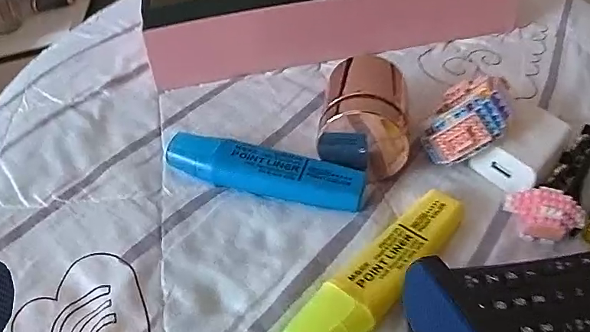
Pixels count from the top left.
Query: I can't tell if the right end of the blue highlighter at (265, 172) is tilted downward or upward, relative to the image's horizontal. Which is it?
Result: downward
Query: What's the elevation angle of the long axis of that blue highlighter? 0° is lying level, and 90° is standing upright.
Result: 2 degrees
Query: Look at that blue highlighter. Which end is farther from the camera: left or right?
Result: the left end
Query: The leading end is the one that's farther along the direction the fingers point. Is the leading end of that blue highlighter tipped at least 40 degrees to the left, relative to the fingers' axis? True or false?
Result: true
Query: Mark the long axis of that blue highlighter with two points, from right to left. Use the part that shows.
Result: (364, 195) and (166, 147)
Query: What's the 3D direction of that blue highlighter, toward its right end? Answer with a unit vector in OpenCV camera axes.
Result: [0.95, 0.22, -0.22]
